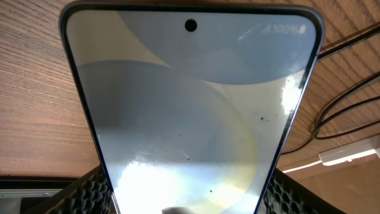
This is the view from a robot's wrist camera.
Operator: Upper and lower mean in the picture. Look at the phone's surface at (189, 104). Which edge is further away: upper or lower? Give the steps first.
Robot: Normal (right, down, forward): [-0.02, 0.51, -0.86]
Result: Lower.
